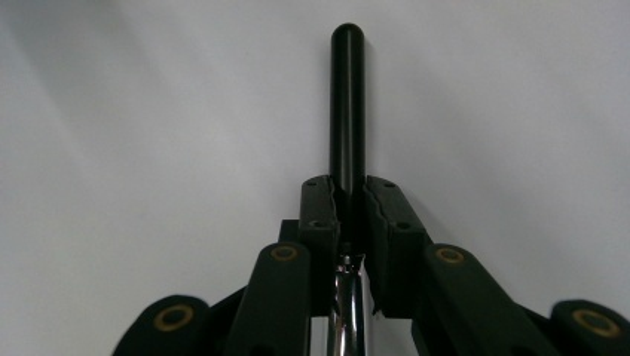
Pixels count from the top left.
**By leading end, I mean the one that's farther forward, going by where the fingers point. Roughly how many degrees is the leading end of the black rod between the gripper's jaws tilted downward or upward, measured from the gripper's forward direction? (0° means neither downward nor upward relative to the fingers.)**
67° upward.

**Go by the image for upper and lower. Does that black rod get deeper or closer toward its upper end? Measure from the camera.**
Deeper.

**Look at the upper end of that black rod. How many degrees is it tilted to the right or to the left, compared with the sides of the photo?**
1° to the left.

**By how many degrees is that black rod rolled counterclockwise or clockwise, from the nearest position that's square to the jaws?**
1° counterclockwise.

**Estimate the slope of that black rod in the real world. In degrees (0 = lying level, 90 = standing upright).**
2°.

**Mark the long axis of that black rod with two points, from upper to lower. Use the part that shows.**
x=346, y=24 and x=349, y=251

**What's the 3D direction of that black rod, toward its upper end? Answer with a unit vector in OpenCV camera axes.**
x=0.00, y=-1.00, z=0.09

